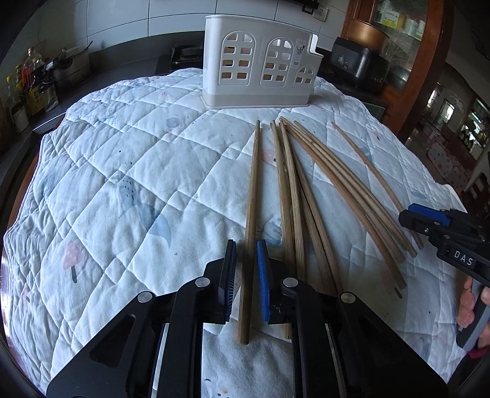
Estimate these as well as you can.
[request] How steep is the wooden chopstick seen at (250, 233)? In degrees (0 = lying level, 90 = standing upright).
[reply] 1 deg
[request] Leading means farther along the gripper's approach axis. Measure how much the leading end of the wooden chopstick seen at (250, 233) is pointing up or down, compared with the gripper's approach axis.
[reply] 36 deg up
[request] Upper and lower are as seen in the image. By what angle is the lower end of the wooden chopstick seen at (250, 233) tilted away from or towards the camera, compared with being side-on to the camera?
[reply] 42 deg towards
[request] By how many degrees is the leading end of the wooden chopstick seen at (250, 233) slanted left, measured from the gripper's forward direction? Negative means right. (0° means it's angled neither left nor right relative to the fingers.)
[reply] -5
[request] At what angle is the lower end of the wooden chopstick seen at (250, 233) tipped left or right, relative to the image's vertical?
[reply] 4 deg left
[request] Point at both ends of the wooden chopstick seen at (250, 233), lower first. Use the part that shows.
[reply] (241, 344) and (257, 120)
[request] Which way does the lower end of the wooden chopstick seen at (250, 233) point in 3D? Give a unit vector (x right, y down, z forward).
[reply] [-0.08, 0.78, -0.62]
